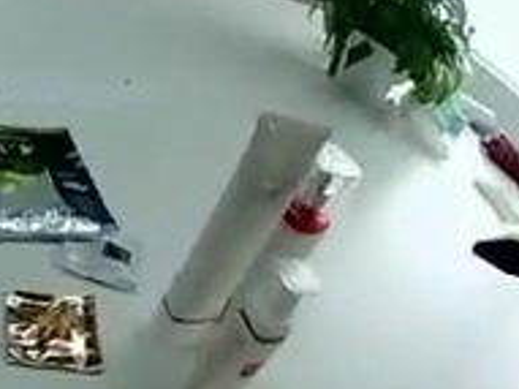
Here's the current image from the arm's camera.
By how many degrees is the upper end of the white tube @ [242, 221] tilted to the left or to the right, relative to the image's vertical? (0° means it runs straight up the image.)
Right by 29 deg
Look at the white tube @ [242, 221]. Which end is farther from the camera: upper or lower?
Lower
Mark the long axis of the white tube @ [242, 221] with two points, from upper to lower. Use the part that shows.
[300, 112] and [179, 327]
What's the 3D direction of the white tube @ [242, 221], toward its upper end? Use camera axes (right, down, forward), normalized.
(0.44, -0.78, -0.45)
